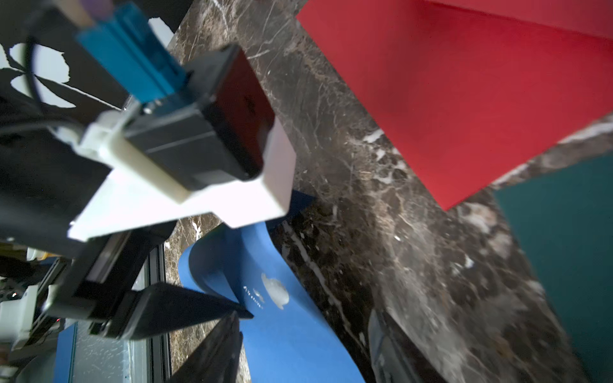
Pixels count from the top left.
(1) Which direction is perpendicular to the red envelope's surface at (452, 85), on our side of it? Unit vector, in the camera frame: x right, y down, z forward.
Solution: (-0.56, -0.19, -0.81)
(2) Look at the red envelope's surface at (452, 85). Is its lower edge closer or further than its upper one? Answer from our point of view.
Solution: Closer
